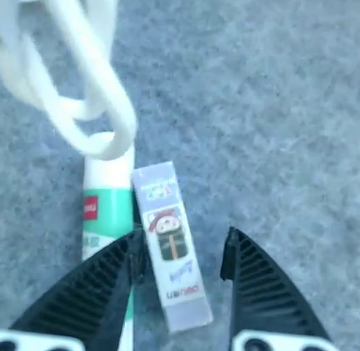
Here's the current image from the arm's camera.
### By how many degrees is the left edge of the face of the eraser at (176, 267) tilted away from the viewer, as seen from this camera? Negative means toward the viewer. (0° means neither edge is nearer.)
3

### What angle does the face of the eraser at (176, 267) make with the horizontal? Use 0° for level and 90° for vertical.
0 degrees

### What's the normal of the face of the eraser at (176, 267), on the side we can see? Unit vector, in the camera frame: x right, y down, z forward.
[-0.04, -0.19, -0.98]

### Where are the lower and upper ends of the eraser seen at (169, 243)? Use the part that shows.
(192, 328) and (149, 166)

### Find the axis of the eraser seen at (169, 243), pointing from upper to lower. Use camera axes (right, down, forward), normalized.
[0.26, 0.94, -0.21]

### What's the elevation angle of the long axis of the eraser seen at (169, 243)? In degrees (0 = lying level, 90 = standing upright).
1 degree

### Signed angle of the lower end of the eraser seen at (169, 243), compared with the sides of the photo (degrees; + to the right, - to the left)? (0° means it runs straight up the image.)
15

